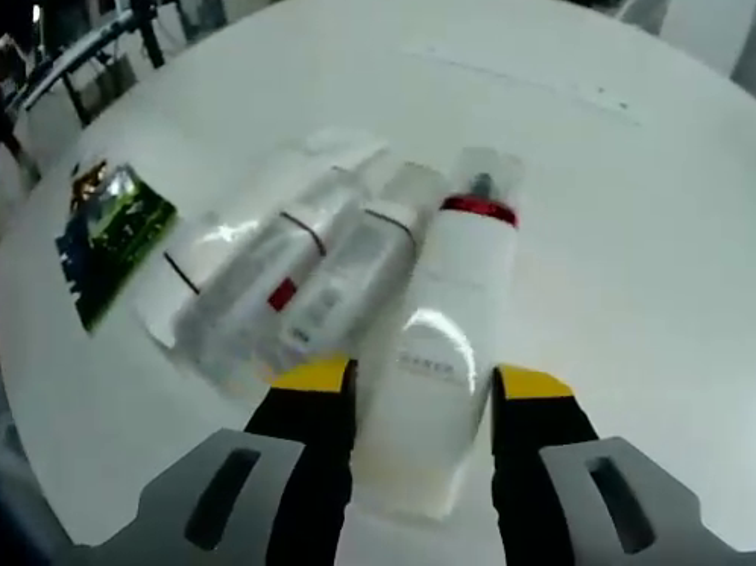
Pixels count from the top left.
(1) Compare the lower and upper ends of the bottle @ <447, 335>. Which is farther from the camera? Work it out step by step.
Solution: Ends: upper <487, 149>; lower <392, 514>
Axis, lower to upper (right, down, forward): x=0.34, y=-0.81, z=0.47
Result: The upper end.
